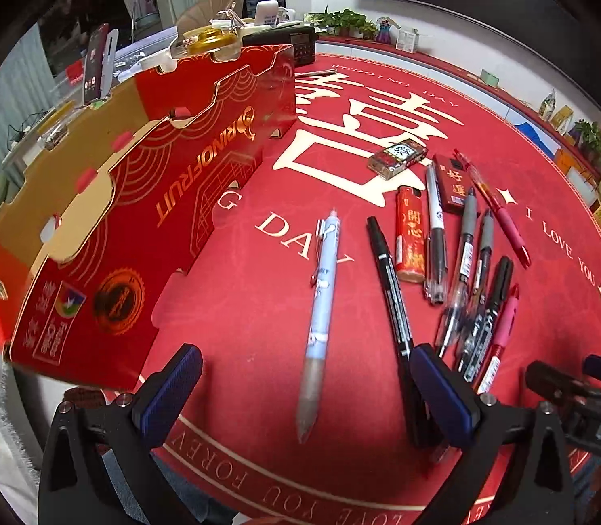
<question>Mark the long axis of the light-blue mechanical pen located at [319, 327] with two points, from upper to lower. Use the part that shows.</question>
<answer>[332, 210] and [303, 443]</answer>
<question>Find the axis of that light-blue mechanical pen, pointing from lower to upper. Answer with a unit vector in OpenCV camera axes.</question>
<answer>(0.15, -0.87, 0.46)</answer>
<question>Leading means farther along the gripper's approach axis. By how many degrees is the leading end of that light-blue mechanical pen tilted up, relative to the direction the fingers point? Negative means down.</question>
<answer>50</answer>
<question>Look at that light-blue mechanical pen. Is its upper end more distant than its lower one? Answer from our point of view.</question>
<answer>Yes.</answer>
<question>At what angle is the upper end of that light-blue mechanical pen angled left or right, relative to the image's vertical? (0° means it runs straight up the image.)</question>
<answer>Right by 7°.</answer>
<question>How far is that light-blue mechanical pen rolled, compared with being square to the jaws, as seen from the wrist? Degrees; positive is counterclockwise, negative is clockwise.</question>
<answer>-10</answer>
